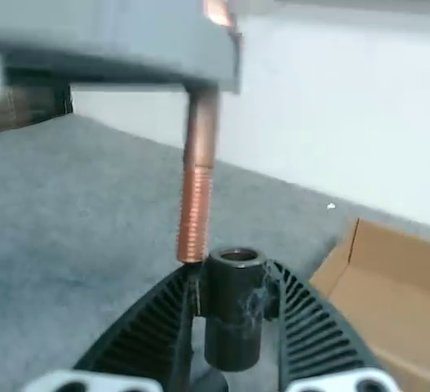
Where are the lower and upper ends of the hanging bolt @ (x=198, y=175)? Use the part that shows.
(x=191, y=262) and (x=205, y=86)
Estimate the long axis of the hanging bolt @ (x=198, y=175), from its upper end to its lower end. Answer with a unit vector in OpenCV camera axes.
(-0.08, 1.00, 0.04)
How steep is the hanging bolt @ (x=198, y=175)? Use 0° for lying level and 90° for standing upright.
65 degrees.
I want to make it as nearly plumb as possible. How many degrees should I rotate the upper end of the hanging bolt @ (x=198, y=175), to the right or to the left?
Turn it left by 5 degrees.
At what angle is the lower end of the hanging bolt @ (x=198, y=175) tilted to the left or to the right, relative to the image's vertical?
Left by 5 degrees.
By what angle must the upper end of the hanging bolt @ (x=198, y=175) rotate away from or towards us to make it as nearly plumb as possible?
Turn it towards us by 25 degrees.
